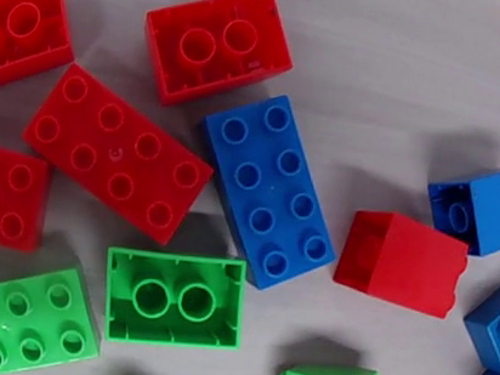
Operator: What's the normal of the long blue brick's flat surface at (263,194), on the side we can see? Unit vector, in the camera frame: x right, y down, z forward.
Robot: [0.27, -0.05, -0.96]
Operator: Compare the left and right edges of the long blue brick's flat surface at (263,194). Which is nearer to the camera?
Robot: left
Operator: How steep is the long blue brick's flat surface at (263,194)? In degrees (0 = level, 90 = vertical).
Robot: 2°
